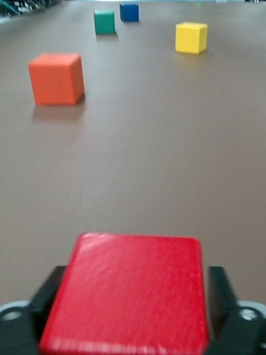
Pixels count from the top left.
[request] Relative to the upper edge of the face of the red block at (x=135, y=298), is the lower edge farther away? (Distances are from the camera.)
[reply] no
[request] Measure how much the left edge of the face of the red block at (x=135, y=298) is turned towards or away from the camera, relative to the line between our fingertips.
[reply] 2 deg towards the camera
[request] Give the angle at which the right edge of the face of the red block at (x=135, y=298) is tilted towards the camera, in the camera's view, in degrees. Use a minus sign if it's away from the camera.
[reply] 2
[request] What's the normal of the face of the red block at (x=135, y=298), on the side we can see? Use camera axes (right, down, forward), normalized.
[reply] [-0.02, -0.85, -0.53]
